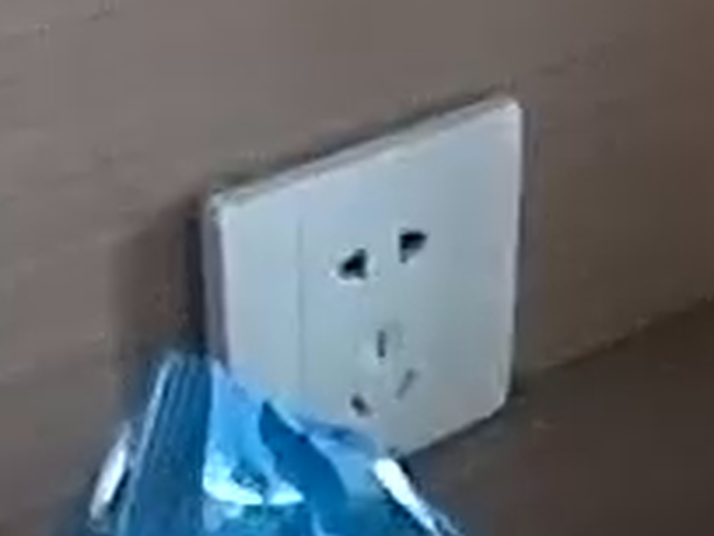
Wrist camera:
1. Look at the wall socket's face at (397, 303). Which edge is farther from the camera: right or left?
The right edge
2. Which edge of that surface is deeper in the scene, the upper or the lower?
The lower edge
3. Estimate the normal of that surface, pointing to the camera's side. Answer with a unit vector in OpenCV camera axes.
x=0.62, y=0.38, z=-0.69
